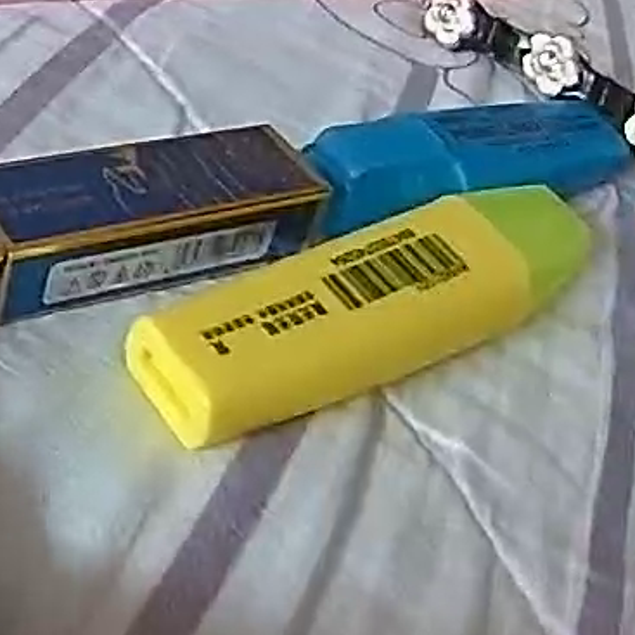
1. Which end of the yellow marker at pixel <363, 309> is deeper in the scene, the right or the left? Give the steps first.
Ends: right <582, 217>; left <137, 395>
Axis, left to right (right, down, forward): [0.73, -0.26, 0.63]
Result: right
